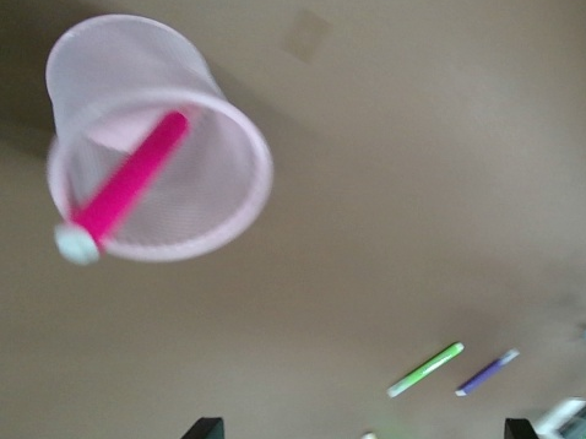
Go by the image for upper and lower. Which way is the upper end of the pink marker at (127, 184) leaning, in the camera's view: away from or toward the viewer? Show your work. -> Ends: upper (184, 114); lower (67, 259)
Axis, lower to upper (right, down, forward): x=0.29, y=-0.69, z=0.67
Result: Away.
